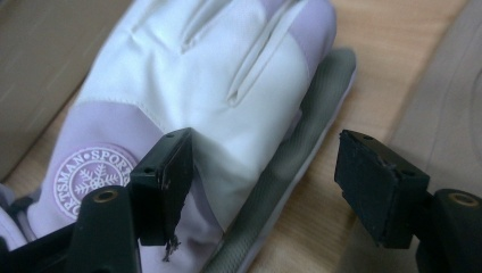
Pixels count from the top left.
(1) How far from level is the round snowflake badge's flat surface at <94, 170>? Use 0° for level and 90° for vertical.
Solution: 23°
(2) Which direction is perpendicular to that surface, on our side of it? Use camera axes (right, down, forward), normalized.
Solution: (-0.04, -0.06, -1.00)
